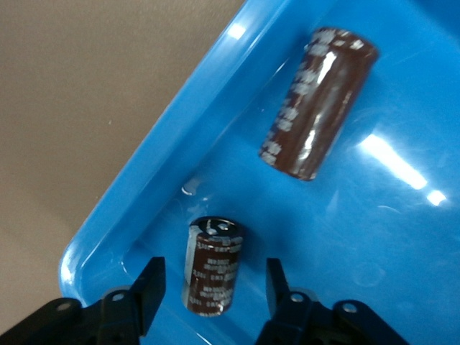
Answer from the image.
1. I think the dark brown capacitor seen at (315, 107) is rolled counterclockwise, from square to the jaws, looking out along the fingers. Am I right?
Nope
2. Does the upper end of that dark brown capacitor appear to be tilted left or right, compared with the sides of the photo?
Right
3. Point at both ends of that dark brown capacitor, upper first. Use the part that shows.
(350, 31) and (285, 173)
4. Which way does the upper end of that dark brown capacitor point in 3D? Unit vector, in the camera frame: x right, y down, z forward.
(0.36, -0.89, -0.27)
